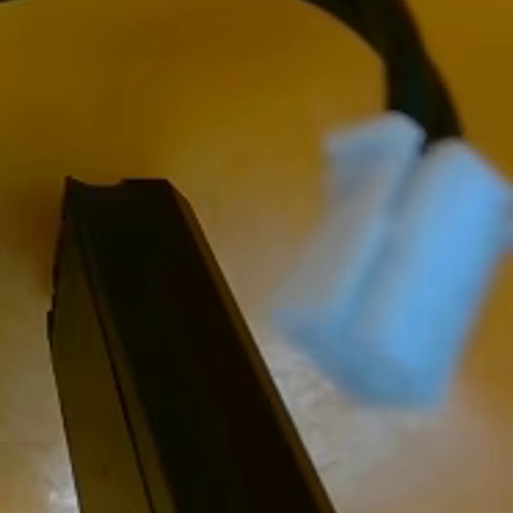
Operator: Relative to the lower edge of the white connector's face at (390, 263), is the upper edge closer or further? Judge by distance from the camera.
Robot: Closer
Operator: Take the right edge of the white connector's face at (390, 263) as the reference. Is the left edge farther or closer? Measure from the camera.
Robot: Closer
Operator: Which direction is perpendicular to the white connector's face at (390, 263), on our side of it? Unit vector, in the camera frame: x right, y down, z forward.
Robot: (0.21, 0.60, -0.77)
